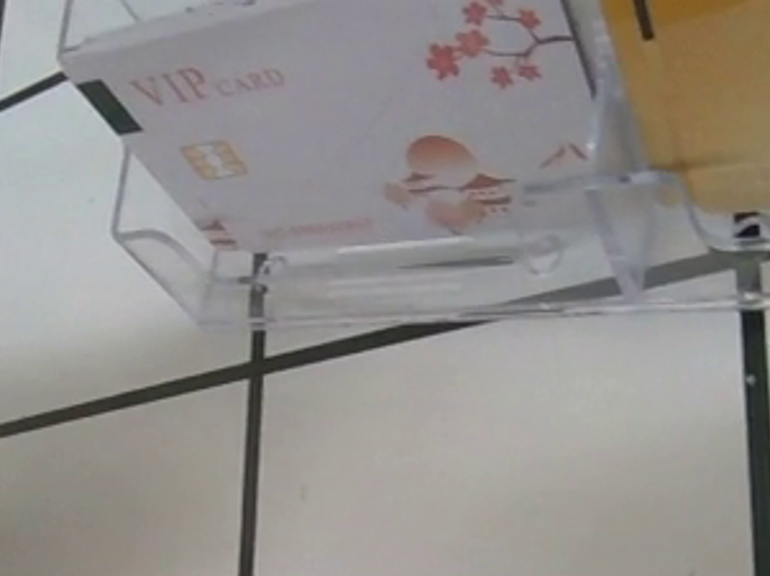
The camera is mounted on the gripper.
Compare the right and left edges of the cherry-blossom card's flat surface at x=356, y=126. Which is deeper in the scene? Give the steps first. Normal (right, down, forward): (-0.23, 0.80, -0.56)
Result: Left.
